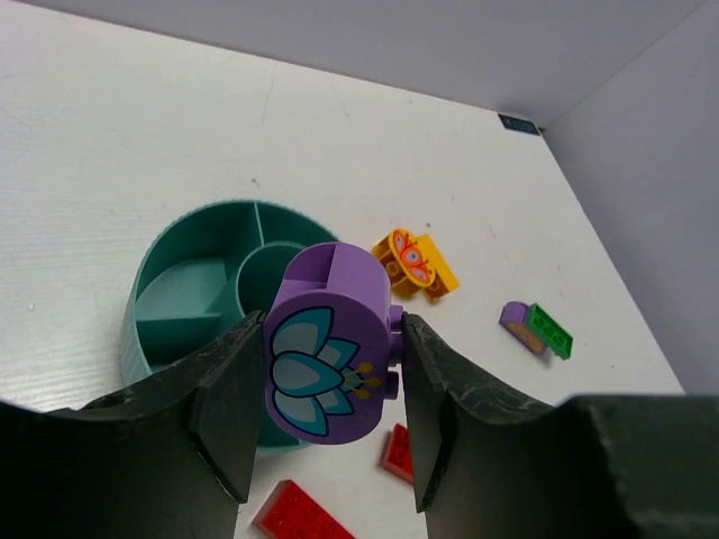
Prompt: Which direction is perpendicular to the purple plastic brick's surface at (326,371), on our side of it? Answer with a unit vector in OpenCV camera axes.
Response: (-0.08, 0.45, -0.89)

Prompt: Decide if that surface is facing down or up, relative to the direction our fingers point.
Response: up

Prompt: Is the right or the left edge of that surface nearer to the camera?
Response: the right edge

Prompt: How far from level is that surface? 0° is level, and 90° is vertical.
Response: 66°

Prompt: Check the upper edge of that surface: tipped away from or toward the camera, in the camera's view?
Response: toward the camera

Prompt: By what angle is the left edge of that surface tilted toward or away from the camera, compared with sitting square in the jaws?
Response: 5° away from the camera

